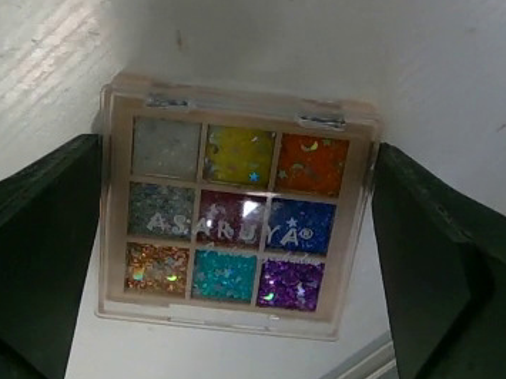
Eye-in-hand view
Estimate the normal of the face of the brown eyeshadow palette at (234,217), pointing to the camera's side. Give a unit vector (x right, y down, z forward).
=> x=0.00, y=0.47, z=-0.88
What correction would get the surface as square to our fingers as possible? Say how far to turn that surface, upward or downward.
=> Turn it 32 degrees down.
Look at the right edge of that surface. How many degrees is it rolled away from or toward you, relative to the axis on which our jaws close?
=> 1 degree away.
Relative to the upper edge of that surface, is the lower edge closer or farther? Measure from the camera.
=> Farther.
